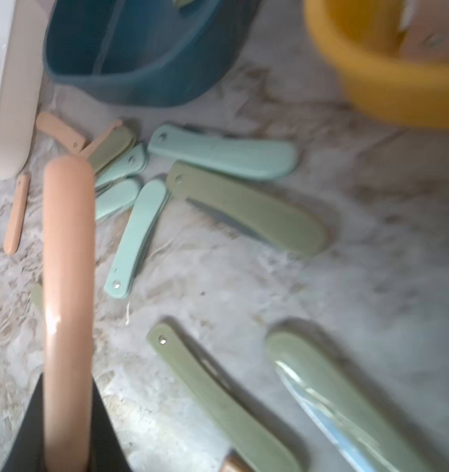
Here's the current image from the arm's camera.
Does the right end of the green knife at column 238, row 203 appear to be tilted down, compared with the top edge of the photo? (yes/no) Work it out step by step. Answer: Ends: right column 326, row 244; left column 169, row 172
Result: Yes.
